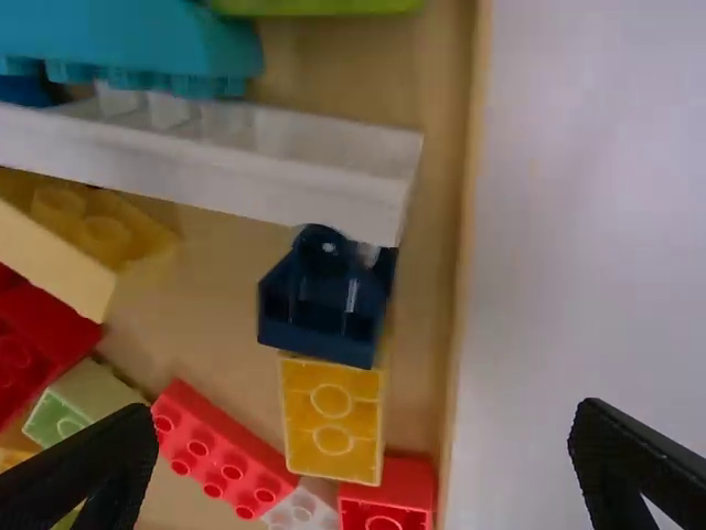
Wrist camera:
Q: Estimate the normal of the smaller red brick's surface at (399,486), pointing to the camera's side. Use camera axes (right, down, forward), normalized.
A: (0.07, -0.91, -0.40)
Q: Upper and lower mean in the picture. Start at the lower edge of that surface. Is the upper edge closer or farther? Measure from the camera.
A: Farther
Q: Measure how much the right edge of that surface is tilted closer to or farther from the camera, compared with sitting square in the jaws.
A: 5 deg farther
